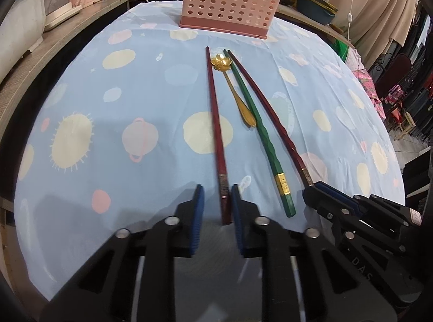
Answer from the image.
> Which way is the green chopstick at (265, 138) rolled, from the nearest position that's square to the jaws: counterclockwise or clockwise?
Counterclockwise
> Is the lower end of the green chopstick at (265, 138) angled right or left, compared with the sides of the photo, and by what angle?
Right by 21°
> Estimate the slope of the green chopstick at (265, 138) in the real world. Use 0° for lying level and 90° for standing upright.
1°
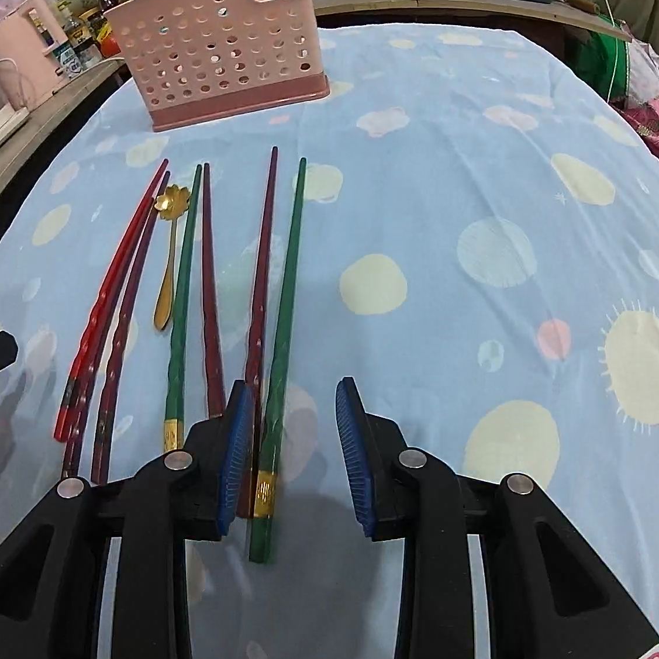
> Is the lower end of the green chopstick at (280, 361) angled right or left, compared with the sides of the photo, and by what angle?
Left by 6°
